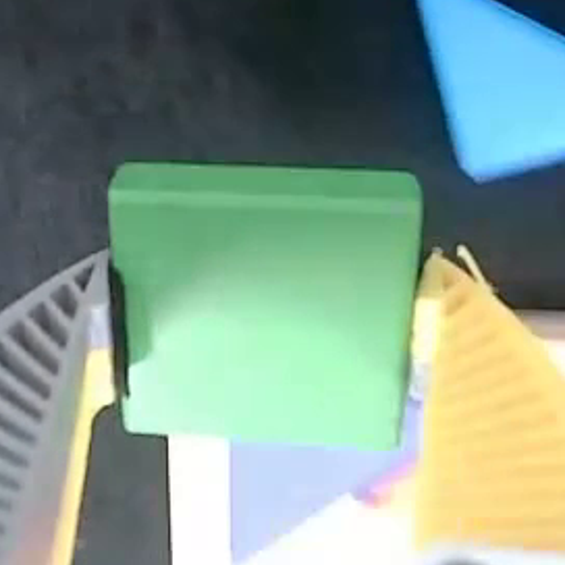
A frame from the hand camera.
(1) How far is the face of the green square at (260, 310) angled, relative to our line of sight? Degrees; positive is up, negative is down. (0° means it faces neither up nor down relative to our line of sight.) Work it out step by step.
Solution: Normal (right, down, forward): x=-0.05, y=0.55, z=-0.83
Result: -35
